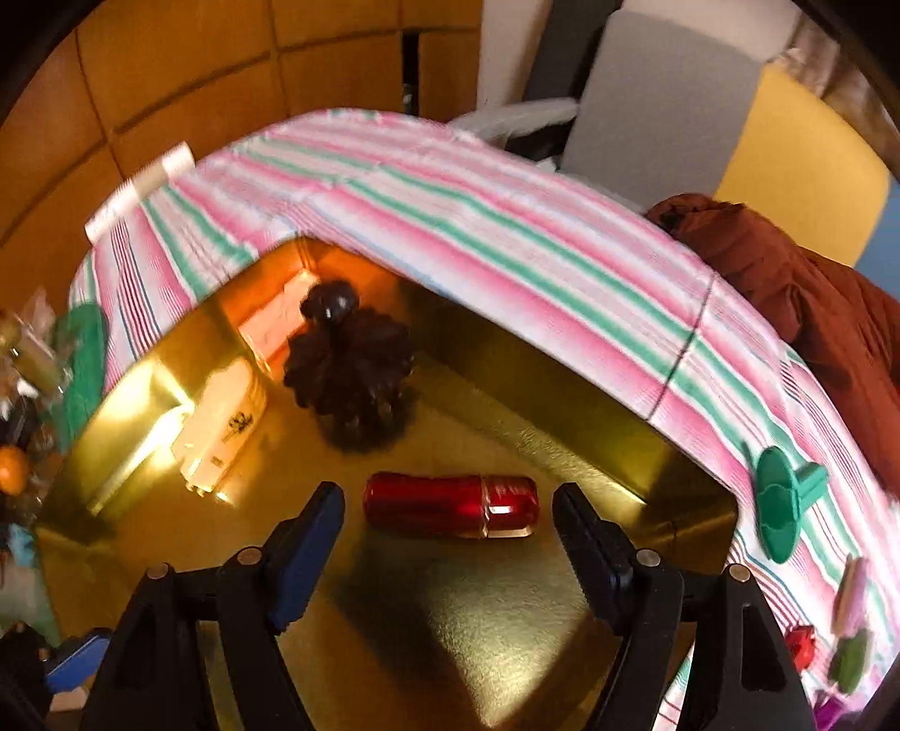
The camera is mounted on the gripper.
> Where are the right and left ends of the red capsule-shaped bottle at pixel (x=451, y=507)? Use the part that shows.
(x=539, y=509) and (x=362, y=500)
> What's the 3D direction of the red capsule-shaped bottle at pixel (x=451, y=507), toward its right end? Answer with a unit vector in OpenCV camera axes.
x=1.00, y=0.06, z=-0.01
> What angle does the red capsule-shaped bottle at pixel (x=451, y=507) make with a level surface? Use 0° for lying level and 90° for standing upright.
1°
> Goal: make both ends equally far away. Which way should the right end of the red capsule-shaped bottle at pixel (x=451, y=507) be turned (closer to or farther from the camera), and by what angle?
turn it 1° closer to the camera
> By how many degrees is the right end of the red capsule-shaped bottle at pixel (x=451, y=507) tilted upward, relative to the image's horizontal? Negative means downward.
-3
